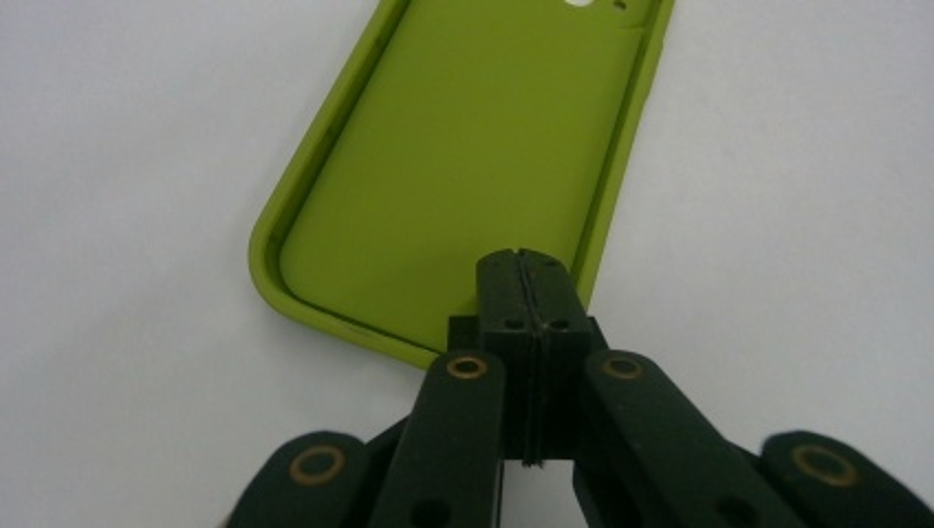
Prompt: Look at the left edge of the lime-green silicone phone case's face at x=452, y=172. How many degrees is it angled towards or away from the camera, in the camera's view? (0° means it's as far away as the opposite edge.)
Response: 4 degrees towards.

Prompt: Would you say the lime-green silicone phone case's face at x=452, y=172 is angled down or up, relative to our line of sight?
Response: Up.

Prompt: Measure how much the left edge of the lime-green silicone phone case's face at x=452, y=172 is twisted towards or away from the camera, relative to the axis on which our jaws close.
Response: 6 degrees towards.

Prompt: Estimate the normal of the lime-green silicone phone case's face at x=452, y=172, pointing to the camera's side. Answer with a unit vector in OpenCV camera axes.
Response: (0.09, -0.27, -0.96)

